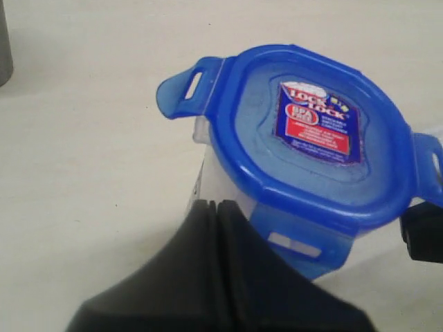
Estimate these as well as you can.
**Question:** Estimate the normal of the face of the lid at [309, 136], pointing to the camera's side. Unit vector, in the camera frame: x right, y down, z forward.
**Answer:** (0.25, -0.53, -0.81)

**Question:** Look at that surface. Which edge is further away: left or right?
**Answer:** right

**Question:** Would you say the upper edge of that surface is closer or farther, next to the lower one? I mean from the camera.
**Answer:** farther

